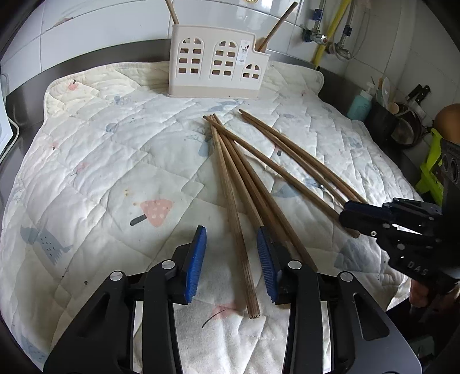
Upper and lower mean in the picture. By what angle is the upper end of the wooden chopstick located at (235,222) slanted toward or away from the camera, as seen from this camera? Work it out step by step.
Ends: upper (214,125); lower (256,317)
Axis, lower to upper (right, down, forward): [-0.18, -0.77, 0.61]
Result: 37° away from the camera.

